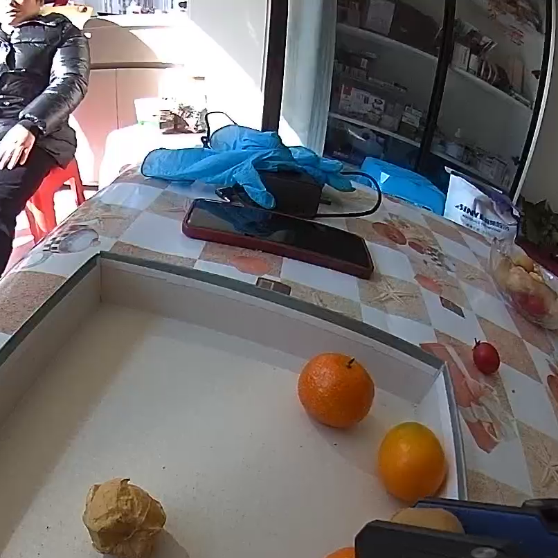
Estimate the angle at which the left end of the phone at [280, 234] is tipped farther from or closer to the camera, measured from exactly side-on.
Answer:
Closer to the camera by 4°
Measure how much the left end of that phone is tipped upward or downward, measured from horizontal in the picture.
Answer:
Upward by 14°
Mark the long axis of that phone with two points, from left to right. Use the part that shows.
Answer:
[183, 214] and [375, 262]
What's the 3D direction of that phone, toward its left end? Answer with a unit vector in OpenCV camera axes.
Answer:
[-0.97, -0.22, -0.08]
